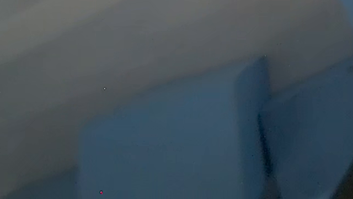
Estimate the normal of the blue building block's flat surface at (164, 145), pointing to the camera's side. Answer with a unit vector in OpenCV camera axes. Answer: (-0.32, 0.21, -0.92)
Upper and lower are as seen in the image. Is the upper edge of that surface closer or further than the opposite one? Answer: Closer.
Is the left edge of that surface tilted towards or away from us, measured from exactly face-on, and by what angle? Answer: 20 degrees away.
